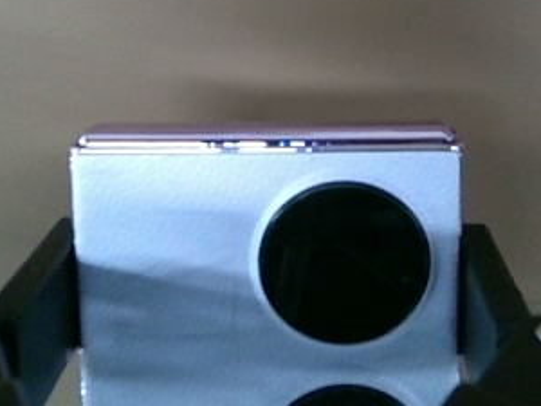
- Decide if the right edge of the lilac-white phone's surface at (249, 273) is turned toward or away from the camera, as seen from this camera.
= toward
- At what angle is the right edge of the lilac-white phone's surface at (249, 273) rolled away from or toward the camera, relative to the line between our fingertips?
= toward by 3 deg
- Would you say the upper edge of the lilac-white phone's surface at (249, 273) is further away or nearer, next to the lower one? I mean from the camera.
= nearer
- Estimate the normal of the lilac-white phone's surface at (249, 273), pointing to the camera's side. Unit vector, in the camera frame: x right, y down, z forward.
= x=-0.12, y=0.37, z=-0.92
